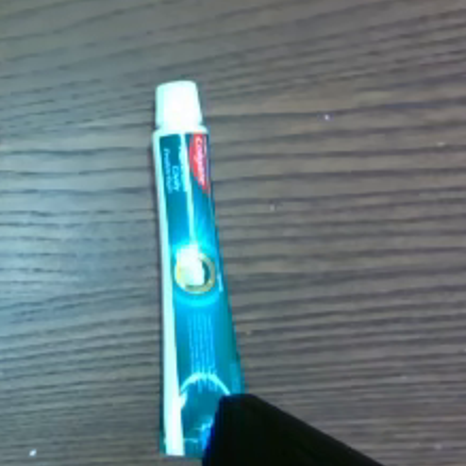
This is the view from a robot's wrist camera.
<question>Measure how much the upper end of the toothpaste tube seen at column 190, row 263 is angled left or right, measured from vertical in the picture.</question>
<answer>Left by 6°.</answer>
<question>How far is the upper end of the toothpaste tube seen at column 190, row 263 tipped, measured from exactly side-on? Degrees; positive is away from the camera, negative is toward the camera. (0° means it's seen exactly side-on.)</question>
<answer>1</answer>
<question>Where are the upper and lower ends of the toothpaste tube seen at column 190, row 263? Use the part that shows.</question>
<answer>column 171, row 82 and column 208, row 458</answer>
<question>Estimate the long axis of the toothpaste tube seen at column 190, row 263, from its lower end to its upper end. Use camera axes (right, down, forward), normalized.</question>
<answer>x=-0.08, y=-1.00, z=0.05</answer>
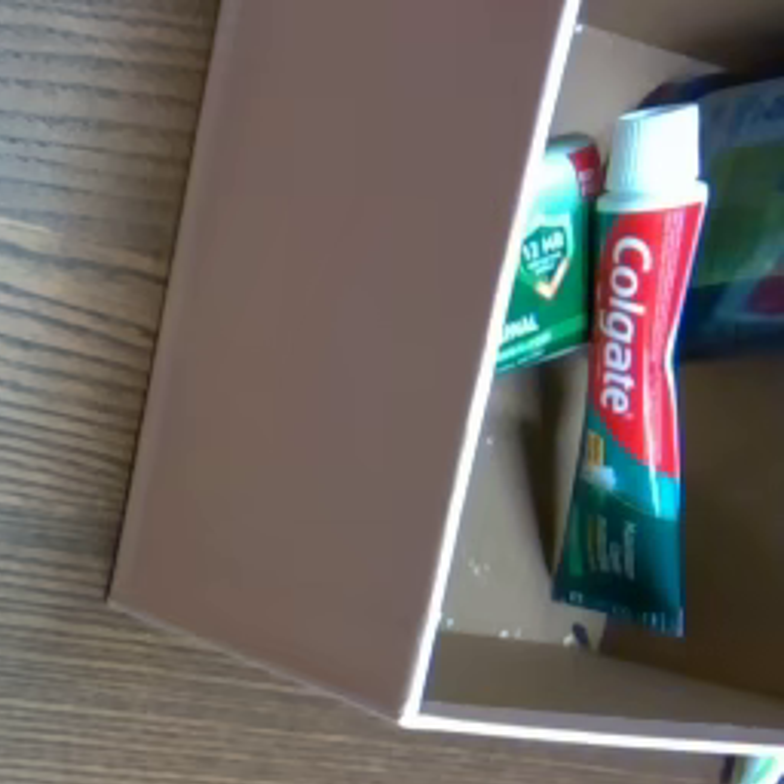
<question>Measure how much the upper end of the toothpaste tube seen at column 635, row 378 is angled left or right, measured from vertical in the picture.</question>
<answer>Right by 5°.</answer>
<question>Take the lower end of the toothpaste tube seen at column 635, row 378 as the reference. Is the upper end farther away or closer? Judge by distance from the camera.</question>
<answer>Closer.</answer>
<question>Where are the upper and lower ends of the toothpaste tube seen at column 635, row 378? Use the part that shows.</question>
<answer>column 658, row 107 and column 616, row 630</answer>
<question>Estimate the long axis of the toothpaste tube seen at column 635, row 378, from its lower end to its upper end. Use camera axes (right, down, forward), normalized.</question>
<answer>x=-0.06, y=-0.93, z=-0.35</answer>
